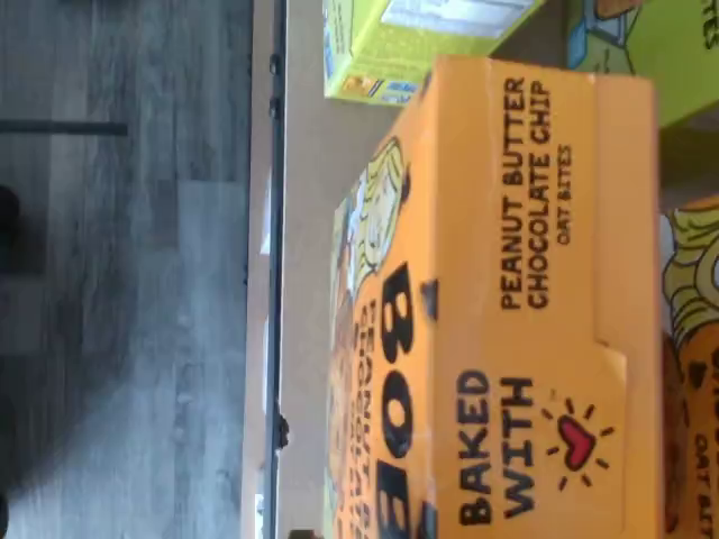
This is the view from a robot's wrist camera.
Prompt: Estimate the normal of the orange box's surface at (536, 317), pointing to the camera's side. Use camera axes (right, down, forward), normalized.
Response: (0.20, -0.11, -0.97)

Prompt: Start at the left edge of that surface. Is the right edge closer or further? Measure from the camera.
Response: Further.

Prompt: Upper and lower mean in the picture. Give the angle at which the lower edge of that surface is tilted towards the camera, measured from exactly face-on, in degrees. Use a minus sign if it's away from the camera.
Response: 3

